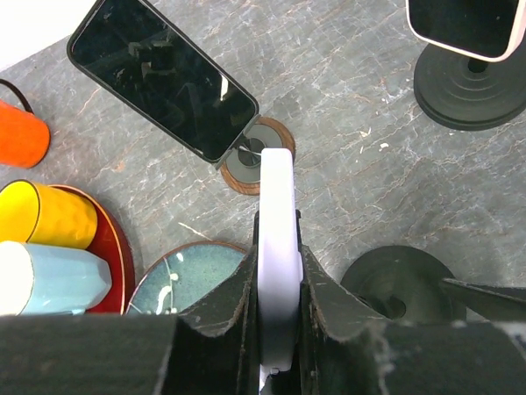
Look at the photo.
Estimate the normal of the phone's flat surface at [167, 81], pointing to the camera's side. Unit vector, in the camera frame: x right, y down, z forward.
[0.25, 0.37, -0.89]
